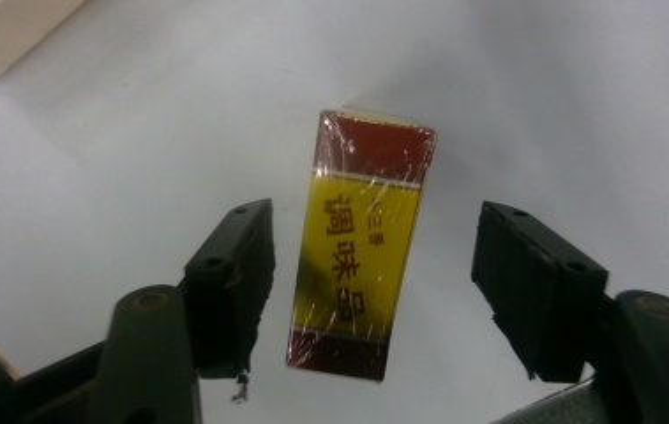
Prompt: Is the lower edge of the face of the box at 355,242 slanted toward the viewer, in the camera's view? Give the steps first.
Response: Normal (right, down, forward): (-0.05, 0.26, -0.97)
Result: No

